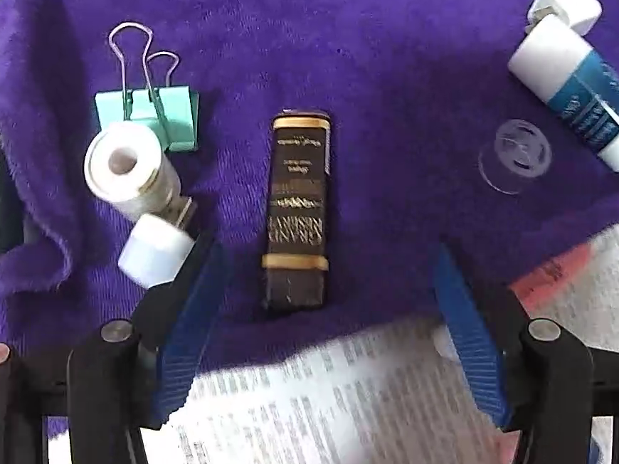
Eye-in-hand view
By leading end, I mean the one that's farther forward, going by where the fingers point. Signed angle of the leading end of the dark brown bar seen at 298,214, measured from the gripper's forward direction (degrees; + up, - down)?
45
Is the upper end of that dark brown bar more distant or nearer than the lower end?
More distant
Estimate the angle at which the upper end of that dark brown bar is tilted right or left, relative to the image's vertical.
Right by 3 degrees
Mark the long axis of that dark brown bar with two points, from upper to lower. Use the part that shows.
303,111 and 294,318
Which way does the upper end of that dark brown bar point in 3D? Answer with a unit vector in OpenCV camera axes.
x=0.04, y=-0.96, z=0.29
